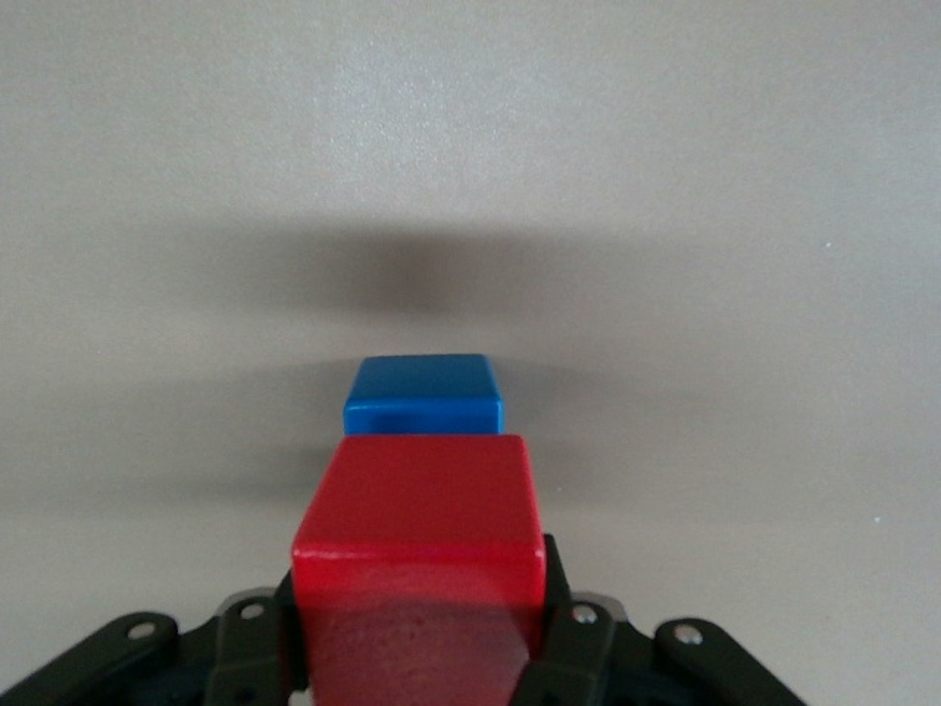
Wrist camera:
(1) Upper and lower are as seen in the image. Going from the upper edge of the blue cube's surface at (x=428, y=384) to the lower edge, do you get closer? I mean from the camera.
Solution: yes
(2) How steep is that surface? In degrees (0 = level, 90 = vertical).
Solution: 87 deg
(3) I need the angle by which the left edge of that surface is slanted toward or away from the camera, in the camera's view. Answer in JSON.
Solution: {"direction": "away", "degrees": 3}
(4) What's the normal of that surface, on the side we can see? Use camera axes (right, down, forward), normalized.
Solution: (0.00, -0.95, -0.32)
